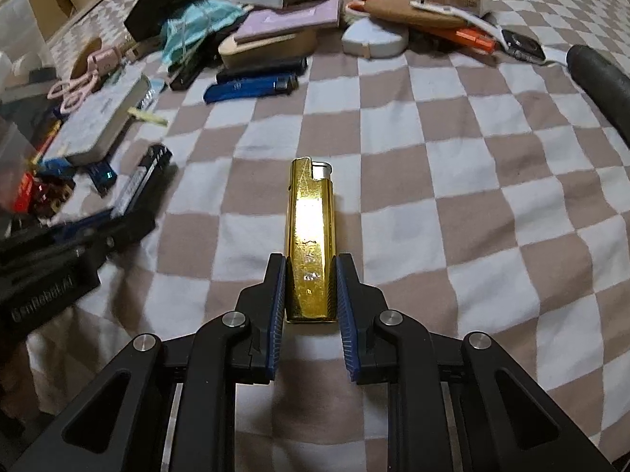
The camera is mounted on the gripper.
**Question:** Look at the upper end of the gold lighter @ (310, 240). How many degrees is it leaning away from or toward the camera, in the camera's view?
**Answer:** Away by 23 degrees.

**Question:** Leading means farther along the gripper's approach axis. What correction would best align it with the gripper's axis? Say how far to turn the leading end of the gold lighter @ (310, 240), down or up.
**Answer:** Turn it down by 44 degrees.

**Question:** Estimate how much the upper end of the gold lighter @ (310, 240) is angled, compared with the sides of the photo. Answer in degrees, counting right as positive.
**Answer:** 0

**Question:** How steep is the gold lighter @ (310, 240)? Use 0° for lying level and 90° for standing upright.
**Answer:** 4 degrees.

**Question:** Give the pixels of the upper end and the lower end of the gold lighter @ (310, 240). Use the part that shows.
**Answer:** (310, 156) and (311, 322)

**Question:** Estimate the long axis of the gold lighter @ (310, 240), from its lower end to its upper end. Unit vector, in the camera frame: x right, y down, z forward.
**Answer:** [-0.01, -0.93, 0.37]

